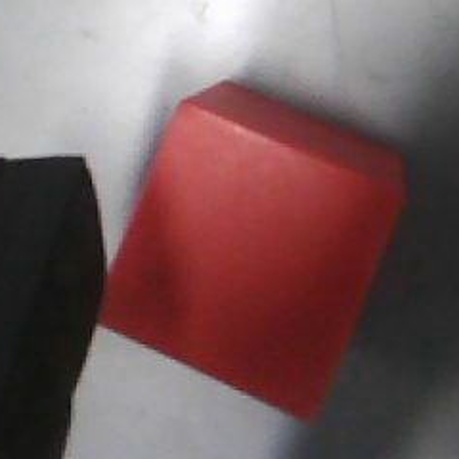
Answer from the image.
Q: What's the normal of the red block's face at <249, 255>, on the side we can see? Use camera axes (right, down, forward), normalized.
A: x=-0.17, y=0.17, z=-0.97
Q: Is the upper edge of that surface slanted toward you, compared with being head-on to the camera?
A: yep
